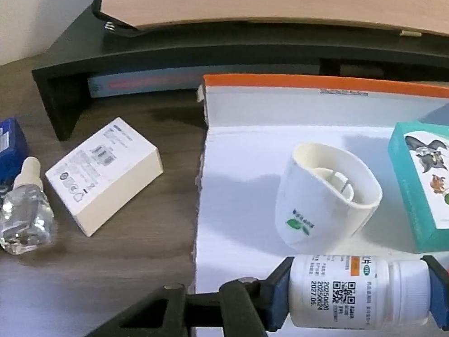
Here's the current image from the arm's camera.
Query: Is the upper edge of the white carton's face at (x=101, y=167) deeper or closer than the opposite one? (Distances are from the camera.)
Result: Deeper
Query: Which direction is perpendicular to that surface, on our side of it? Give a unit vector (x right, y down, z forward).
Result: (-0.07, -0.68, -0.73)
